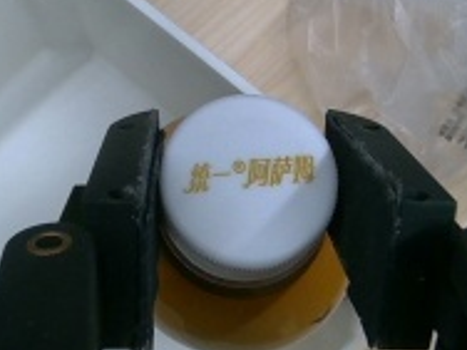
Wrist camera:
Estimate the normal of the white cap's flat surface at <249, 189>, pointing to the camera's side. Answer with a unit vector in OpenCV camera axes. [0.06, -0.34, -0.94]
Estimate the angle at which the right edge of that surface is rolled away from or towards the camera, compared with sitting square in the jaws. 0°
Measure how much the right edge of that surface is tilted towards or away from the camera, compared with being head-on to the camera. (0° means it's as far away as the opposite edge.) 5° away from the camera
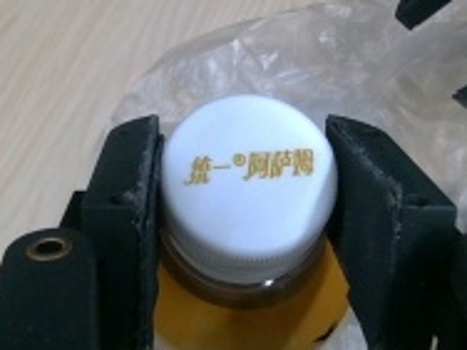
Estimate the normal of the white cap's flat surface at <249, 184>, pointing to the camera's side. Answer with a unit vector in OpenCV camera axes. [0.07, -0.46, -0.89]
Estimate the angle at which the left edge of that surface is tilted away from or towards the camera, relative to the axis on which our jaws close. 0°
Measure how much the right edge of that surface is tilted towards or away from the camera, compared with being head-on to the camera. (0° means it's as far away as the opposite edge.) 6° away from the camera
